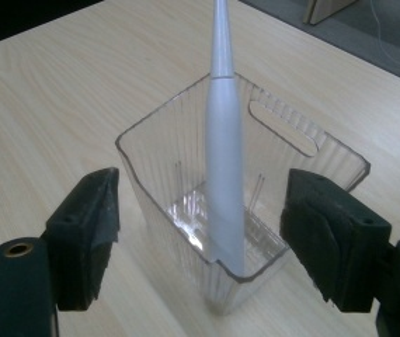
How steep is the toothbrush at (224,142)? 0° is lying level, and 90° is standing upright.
41°

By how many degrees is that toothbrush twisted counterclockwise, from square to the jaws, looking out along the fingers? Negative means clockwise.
3

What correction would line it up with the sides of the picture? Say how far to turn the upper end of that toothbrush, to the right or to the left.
turn it right by 1°

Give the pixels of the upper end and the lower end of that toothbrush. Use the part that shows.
(220,0) and (227,275)

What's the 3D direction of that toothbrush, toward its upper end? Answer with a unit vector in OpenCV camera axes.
(-0.03, -0.99, -0.10)

